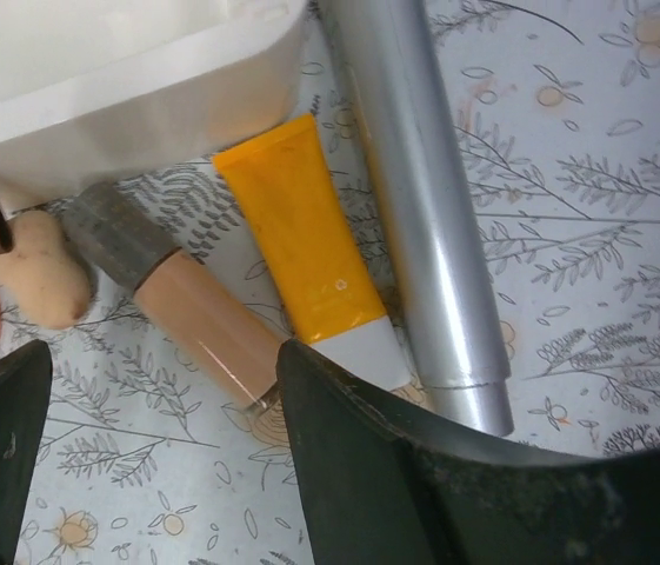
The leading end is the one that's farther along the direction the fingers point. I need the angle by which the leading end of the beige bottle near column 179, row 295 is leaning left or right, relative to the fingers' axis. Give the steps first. Ends: left column 78, row 195; right column 281, row 396
Axis, right to left (right, down, forward): [-0.71, -0.70, -0.06]
Fingers: [-0.20, -0.76, 0.62]
Result: Left by 48 degrees
